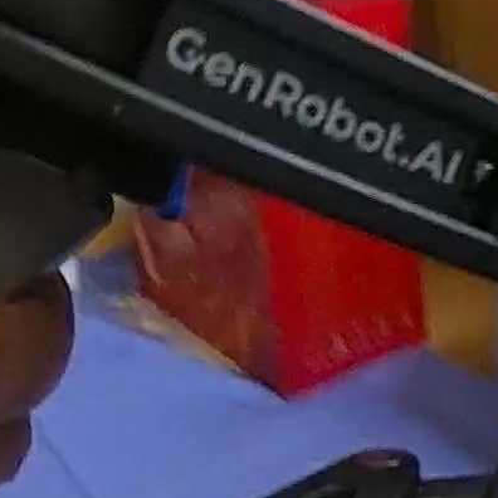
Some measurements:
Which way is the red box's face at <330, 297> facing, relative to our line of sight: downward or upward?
Down.
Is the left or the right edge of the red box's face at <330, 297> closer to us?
Left.
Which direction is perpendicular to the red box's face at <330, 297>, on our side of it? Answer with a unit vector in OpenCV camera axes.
[0.46, 0.23, -0.86]
